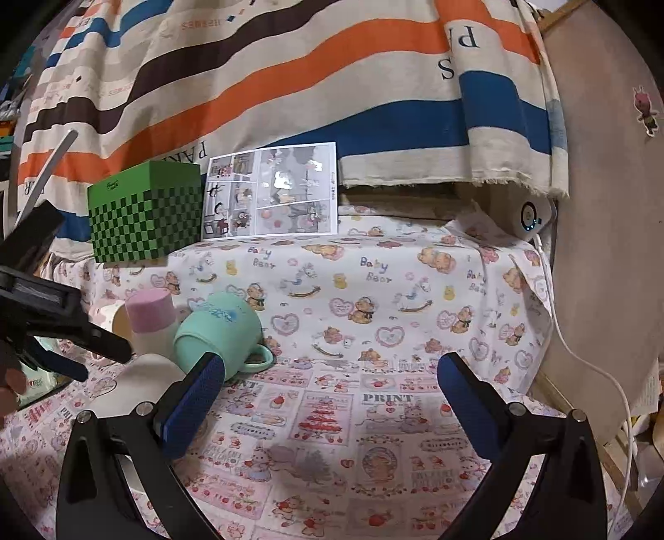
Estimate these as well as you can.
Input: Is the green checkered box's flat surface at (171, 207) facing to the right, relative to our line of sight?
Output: Yes.
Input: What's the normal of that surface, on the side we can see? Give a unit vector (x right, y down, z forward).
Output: (1.00, -0.01, -0.07)
